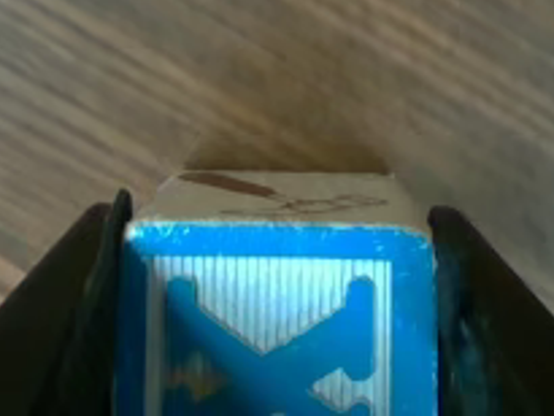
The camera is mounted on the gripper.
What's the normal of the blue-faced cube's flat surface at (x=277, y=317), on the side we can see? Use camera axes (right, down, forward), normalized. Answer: [-0.03, 0.26, -0.97]
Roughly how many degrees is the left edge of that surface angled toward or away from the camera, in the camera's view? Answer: 2° away from the camera
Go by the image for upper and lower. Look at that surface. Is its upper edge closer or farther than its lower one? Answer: Closer
